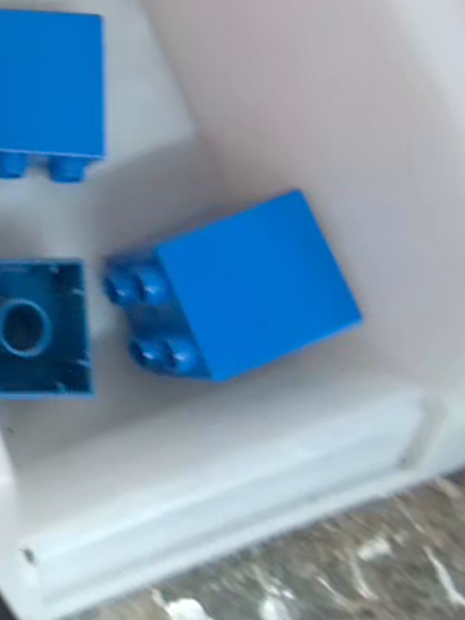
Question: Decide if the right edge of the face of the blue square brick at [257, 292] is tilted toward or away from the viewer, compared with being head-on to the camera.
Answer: Away

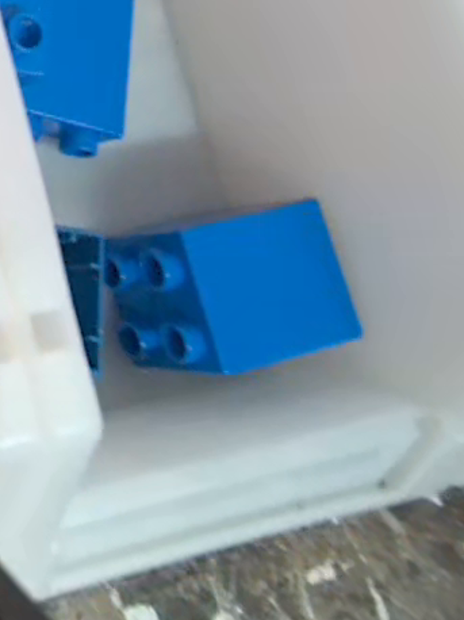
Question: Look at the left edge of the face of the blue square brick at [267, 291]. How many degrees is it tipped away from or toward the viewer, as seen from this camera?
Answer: Toward by 41°

